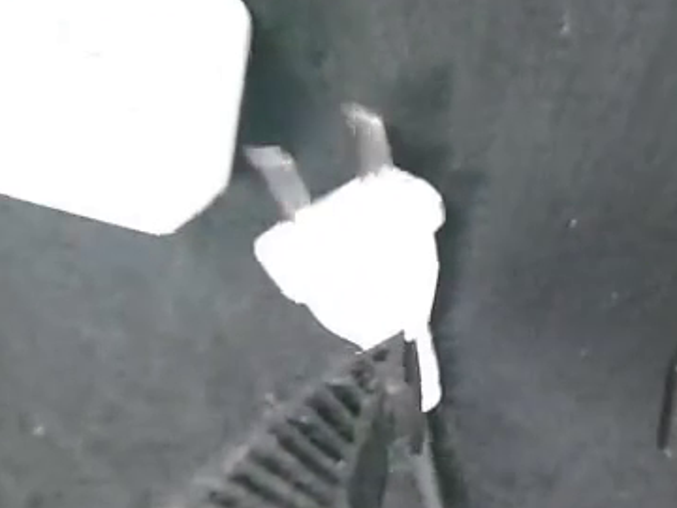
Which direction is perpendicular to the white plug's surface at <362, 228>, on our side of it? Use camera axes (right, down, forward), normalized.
(-0.24, 0.31, -0.92)
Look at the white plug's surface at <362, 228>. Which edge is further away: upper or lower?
The lower edge
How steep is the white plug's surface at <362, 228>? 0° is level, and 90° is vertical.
7 degrees
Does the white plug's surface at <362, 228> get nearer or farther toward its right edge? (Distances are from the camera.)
Nearer
